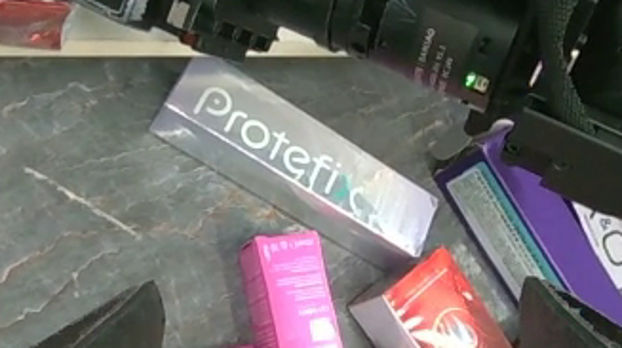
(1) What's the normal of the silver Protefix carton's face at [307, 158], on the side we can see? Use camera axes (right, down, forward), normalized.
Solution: [0.43, -0.32, -0.84]
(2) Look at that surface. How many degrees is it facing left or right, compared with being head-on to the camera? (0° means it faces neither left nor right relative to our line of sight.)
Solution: Right by 27°
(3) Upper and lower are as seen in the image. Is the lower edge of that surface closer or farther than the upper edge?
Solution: Closer
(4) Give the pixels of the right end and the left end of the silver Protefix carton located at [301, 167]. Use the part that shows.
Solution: [424, 246] and [175, 86]
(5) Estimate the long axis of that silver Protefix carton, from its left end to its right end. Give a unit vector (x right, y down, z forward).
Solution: [0.82, 0.53, 0.22]
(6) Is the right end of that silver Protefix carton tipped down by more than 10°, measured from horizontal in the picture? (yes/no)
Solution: Yes
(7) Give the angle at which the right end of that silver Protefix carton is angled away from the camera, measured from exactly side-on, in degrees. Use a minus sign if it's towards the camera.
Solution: 12
